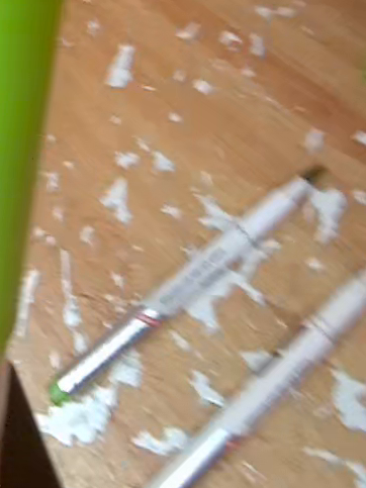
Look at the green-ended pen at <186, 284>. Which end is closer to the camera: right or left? the right end
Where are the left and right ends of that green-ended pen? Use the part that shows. <53, 397> and <322, 169>
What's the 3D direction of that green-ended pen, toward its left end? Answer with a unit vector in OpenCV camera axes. x=-0.76, y=0.63, z=0.13
